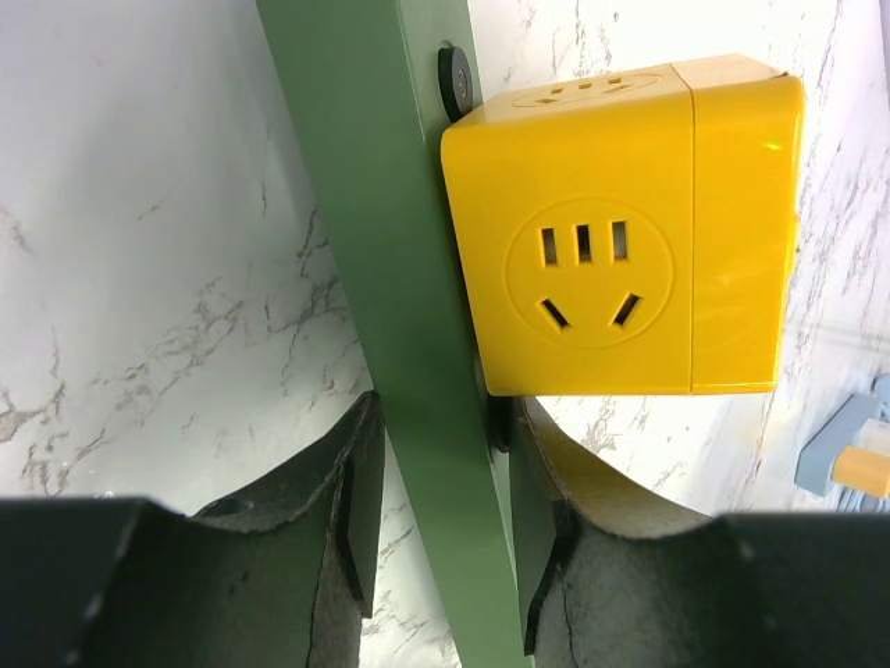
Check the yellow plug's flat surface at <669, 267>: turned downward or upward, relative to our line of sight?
Downward.

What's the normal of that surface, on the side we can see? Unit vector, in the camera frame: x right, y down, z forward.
[-0.27, 0.51, -0.82]

